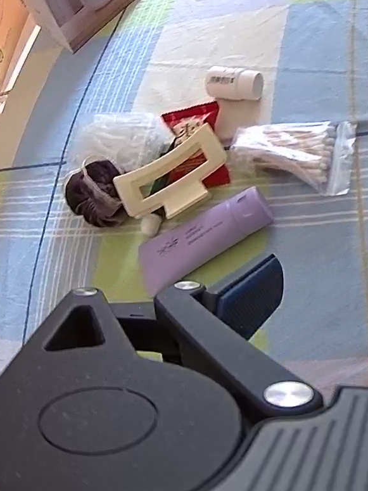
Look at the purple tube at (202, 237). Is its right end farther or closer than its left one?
closer
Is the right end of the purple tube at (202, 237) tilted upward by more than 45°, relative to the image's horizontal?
no
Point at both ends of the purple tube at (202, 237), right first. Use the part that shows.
(266, 200) and (138, 275)
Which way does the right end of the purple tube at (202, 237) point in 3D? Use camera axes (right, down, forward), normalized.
(0.79, -0.46, -0.40)
